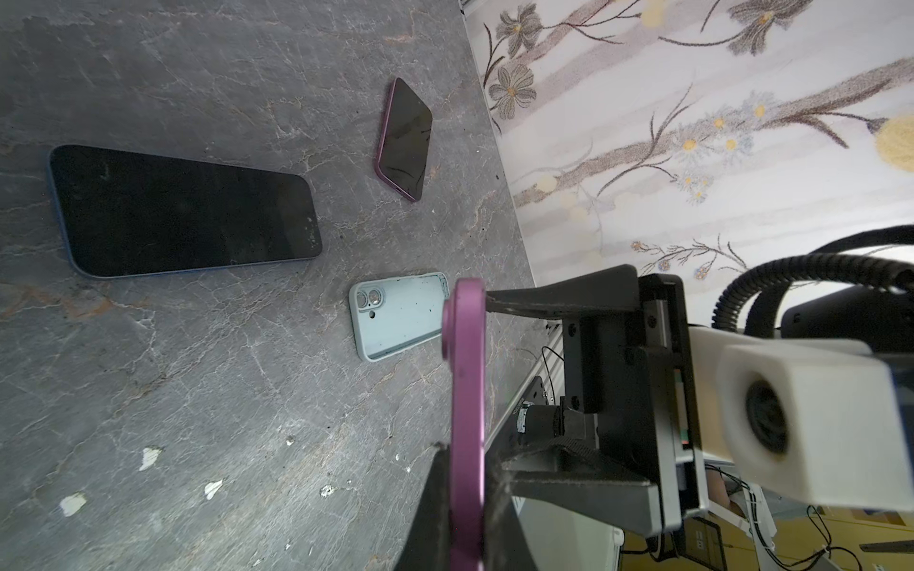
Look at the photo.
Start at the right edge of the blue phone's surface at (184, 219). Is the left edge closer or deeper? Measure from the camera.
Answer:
closer
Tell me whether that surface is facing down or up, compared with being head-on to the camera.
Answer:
up
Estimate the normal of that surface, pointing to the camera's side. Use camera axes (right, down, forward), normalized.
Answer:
x=0.81, y=-0.16, z=-0.57
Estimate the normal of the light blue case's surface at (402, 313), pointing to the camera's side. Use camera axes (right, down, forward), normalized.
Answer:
x=0.80, y=-0.17, z=-0.58
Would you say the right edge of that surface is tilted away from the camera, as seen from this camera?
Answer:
yep
